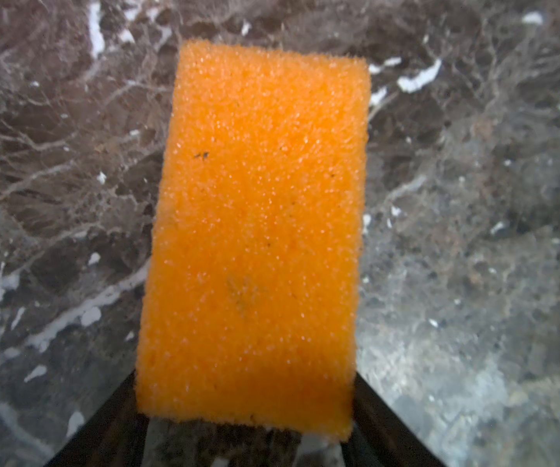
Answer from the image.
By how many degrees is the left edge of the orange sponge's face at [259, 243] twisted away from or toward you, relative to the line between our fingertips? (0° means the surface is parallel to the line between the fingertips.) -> 0°
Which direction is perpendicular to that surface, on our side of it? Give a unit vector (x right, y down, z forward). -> x=0.15, y=-0.12, z=-0.98
